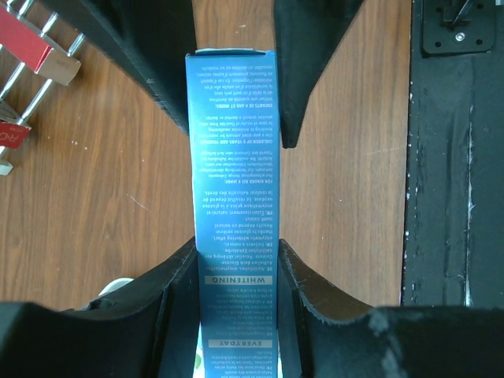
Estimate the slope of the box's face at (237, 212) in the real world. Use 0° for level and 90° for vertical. 21°
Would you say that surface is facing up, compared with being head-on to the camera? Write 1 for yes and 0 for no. 0
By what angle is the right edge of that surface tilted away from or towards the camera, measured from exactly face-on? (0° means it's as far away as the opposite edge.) 5° towards
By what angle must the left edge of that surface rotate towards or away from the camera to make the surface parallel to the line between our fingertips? Turn it 2° towards the camera
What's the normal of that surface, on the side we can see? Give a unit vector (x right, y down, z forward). [-0.03, 0.21, -0.98]
